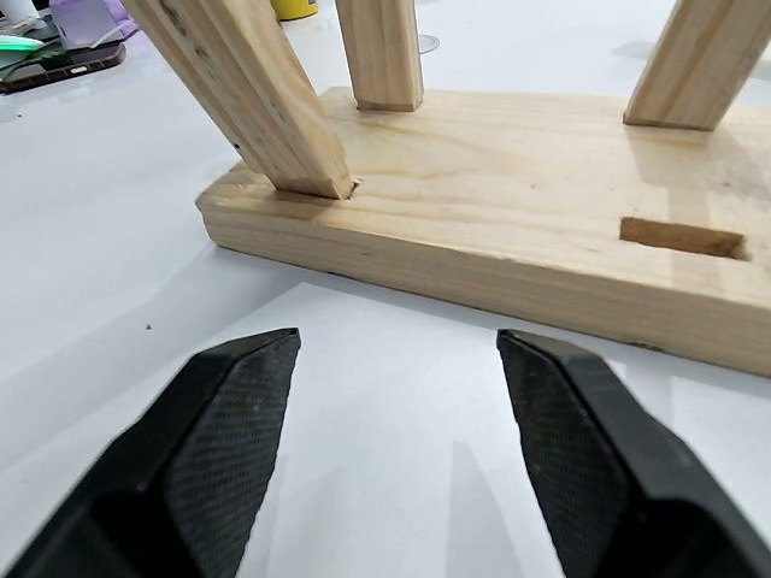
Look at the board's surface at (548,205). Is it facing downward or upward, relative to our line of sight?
Upward.
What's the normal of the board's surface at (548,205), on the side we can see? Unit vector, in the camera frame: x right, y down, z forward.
(-0.13, -0.68, -0.72)
